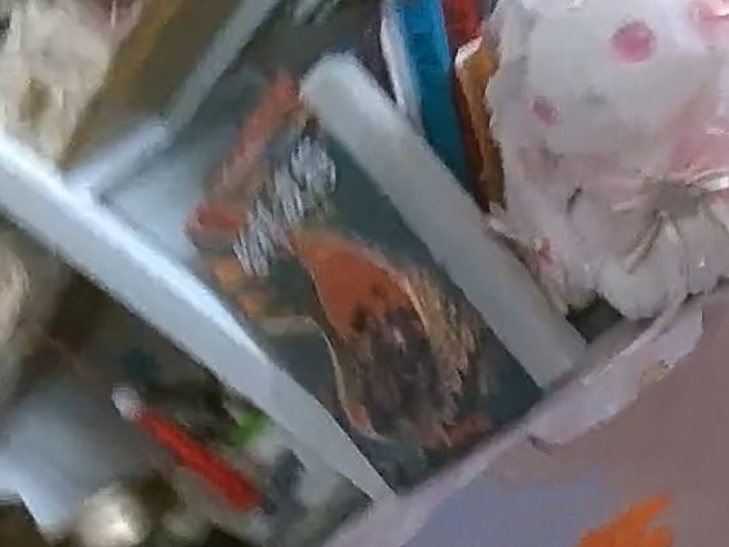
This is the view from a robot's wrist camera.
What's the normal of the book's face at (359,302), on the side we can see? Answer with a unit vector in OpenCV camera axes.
x=-0.65, y=0.38, z=-0.66

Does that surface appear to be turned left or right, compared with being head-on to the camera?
left

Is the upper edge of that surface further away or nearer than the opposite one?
nearer

